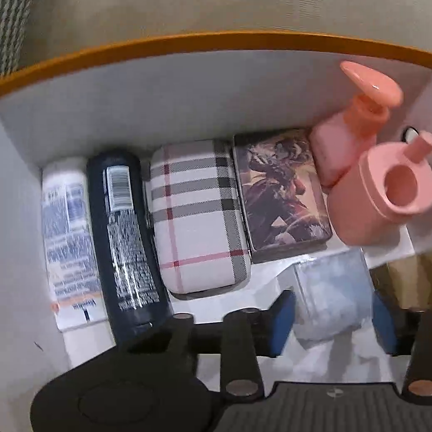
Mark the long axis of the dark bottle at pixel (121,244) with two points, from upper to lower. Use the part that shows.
(110,149) and (145,337)

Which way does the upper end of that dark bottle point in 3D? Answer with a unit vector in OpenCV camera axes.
[-0.25, -0.92, 0.29]

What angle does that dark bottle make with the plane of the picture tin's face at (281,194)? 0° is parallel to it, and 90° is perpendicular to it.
1°

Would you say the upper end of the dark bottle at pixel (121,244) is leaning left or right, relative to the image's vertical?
Left

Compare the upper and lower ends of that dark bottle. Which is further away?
The upper end

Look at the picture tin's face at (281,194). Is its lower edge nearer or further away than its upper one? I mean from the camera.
Nearer

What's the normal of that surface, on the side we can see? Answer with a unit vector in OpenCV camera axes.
[-0.01, -0.31, -0.95]

